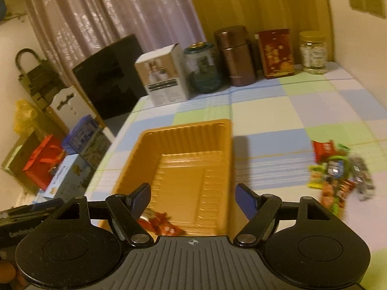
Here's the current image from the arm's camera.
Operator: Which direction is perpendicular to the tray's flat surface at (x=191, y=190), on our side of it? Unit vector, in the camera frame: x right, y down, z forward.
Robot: x=-0.30, y=-0.70, z=-0.65
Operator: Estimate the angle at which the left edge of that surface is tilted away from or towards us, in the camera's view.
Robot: 21° away
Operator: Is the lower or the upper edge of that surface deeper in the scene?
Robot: upper
